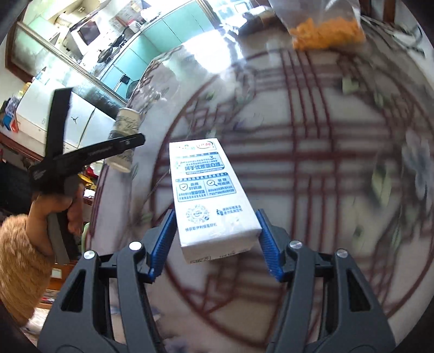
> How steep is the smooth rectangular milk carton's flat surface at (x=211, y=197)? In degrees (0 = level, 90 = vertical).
37 deg.
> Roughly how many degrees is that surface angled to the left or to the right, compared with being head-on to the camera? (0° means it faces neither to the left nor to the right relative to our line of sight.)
0 deg.
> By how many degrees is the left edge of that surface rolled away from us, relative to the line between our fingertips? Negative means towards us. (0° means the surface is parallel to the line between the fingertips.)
-1
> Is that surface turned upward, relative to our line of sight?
Yes.
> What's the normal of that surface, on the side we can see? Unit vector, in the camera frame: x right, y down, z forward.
x=0.02, y=-0.72, z=-0.70
